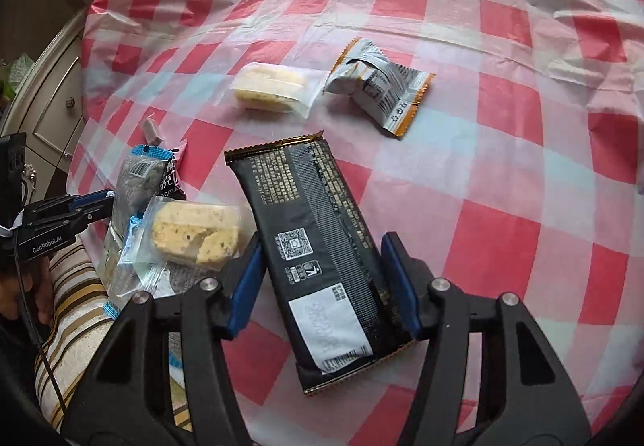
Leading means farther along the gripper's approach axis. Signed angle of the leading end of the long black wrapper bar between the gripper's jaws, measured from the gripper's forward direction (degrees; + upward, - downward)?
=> 46
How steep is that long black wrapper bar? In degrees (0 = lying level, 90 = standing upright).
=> 0°
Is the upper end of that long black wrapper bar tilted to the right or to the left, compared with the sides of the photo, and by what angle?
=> to the left by 17°
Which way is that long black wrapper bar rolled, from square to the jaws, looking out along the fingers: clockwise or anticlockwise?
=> anticlockwise
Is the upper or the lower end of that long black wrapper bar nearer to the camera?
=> the lower end
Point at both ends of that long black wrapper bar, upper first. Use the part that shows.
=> (283, 135) and (360, 380)
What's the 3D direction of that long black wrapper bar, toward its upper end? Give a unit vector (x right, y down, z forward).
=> [-0.29, -0.91, 0.30]
